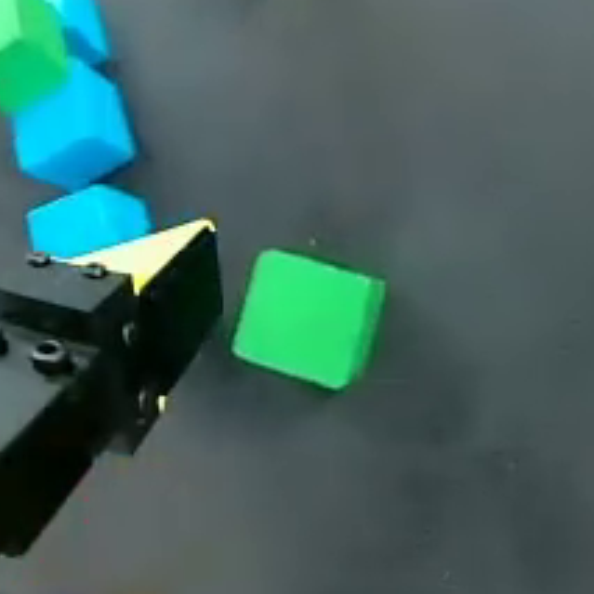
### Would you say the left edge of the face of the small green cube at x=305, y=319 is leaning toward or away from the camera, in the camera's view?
away

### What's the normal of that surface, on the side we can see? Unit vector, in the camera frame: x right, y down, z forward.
(-0.25, 0.02, -0.97)

